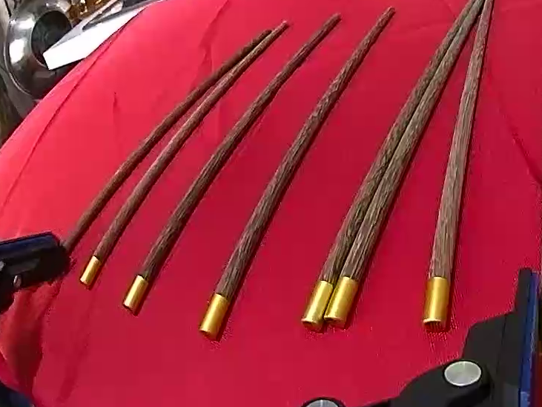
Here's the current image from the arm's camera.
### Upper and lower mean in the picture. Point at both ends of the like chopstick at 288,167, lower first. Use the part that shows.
208,337 and 391,9

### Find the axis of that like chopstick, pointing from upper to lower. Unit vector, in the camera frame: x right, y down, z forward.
[-0.42, 0.73, -0.54]

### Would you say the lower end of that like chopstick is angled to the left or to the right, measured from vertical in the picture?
Left.

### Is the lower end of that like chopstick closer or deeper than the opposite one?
Closer.

